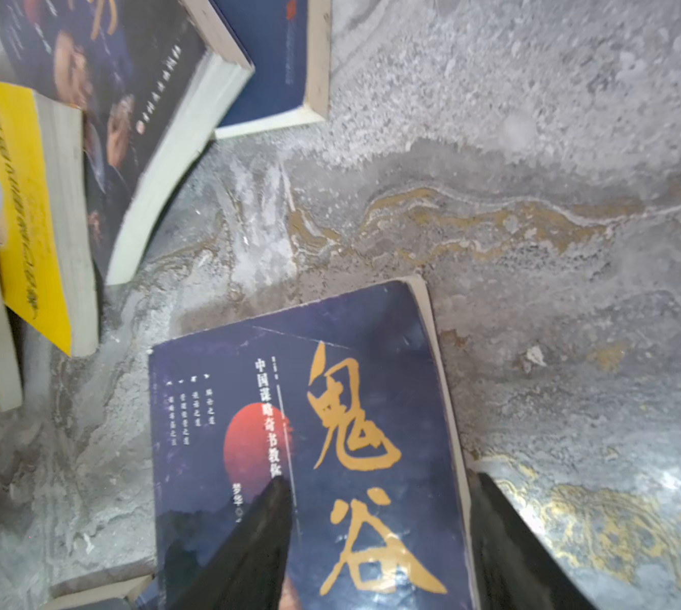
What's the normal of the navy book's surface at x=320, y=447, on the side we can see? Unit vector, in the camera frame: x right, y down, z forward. (-0.48, -0.06, -0.88)
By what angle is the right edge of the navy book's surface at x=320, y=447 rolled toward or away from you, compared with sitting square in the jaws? 21° toward.
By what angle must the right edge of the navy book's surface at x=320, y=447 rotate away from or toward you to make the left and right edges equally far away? Turn it 32° away from me.
